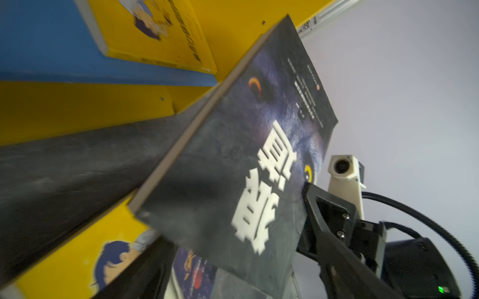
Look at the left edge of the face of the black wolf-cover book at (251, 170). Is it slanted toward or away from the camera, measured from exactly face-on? Toward the camera.
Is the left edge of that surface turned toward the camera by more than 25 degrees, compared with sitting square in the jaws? Yep.
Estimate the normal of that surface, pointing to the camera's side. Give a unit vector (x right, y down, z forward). [0.67, -0.07, -0.74]
